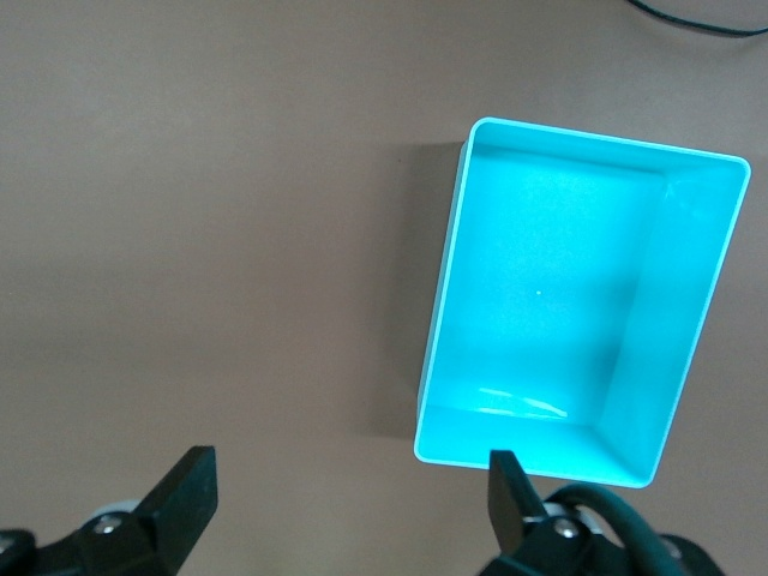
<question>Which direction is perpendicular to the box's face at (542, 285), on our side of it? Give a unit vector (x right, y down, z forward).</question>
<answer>x=-0.01, y=0.22, z=-0.98</answer>
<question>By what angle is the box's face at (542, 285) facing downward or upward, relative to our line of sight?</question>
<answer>down by 13°</answer>
